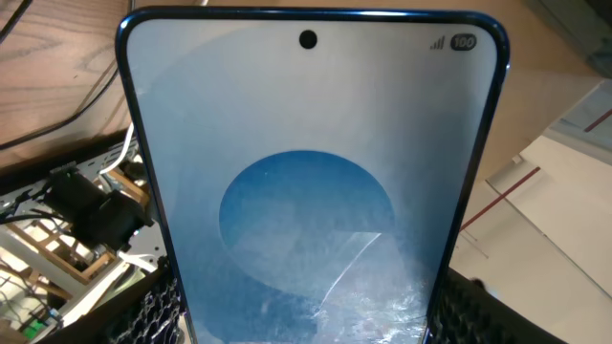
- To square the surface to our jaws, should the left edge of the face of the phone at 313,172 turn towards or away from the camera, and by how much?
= Turn it towards the camera by 3 degrees.
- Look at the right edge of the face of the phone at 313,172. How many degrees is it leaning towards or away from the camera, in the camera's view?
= Towards the camera by 3 degrees.
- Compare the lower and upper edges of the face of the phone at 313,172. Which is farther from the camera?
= The lower edge.
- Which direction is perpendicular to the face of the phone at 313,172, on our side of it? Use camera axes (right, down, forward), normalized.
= [-0.06, 0.40, -0.91]
